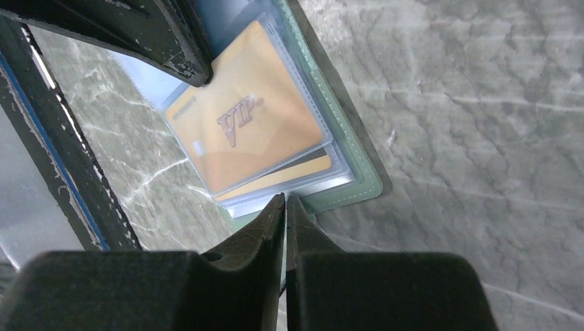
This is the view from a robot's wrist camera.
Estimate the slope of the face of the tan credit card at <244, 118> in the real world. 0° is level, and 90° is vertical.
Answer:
5 degrees
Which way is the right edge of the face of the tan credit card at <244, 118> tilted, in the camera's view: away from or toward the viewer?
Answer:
toward
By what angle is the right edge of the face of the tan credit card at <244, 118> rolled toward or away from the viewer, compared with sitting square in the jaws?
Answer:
toward by 24 degrees
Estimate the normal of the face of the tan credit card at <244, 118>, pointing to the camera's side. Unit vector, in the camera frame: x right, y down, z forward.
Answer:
[-0.42, 0.37, -0.83]
